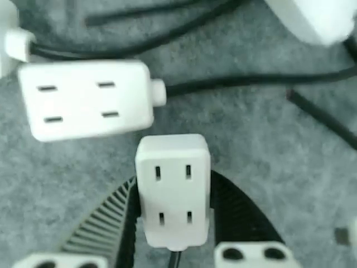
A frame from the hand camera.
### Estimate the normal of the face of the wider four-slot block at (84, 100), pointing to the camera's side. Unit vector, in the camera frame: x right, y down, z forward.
(0.26, 0.25, -0.94)

